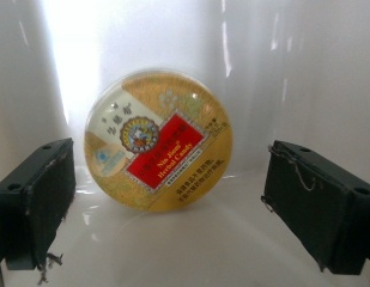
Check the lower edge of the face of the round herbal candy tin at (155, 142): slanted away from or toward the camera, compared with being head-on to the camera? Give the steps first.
Normal (right, down, forward): (0.17, 0.36, -0.92)
Result: away from the camera
